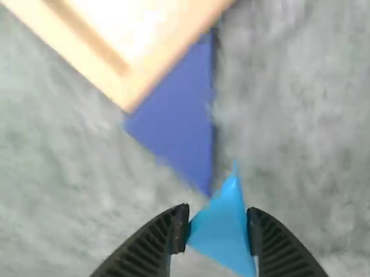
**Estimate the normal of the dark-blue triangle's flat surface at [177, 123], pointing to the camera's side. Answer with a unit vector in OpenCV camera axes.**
x=-0.05, y=0.30, z=-0.95

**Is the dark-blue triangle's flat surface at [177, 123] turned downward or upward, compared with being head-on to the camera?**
down

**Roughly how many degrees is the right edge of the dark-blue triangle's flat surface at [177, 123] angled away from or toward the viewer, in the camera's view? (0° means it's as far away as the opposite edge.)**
4° toward

